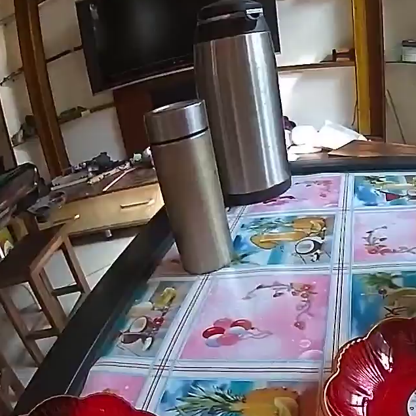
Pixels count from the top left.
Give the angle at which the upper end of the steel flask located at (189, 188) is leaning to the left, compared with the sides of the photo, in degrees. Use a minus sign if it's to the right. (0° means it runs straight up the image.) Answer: 12
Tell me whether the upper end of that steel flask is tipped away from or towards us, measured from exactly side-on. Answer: Towards.
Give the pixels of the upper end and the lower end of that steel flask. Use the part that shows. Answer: (173, 103) and (210, 272)
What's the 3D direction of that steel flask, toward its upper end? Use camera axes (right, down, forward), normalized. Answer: (-0.21, -0.91, -0.36)
